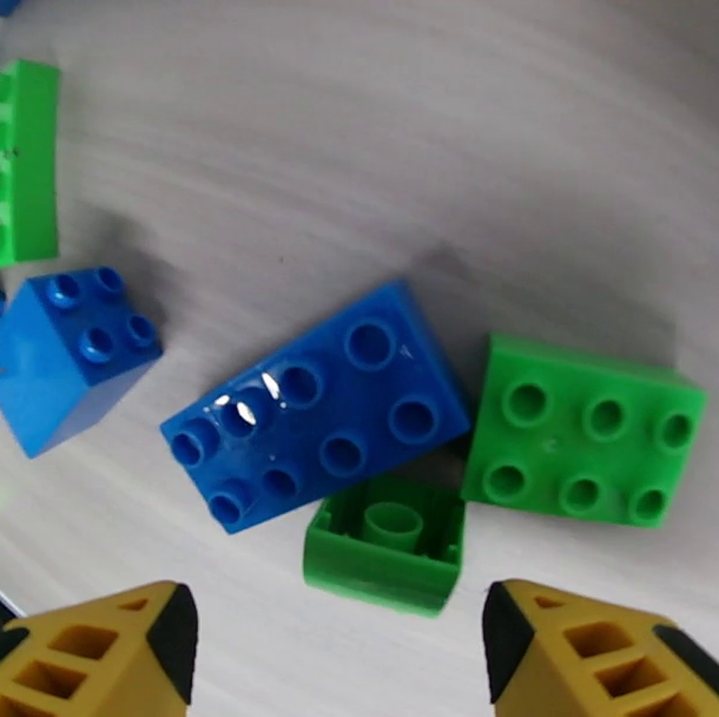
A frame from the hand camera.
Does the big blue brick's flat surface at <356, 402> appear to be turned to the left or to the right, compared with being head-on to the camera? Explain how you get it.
Normal (right, down, forward): (-0.22, 0.14, -0.97)
Result: Left.
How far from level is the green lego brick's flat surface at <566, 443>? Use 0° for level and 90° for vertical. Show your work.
Normal (right, down, forward): (-0.22, 0.22, -0.95)
Up: (-0.23, 0.23, -0.95)
Result: 1 degree.
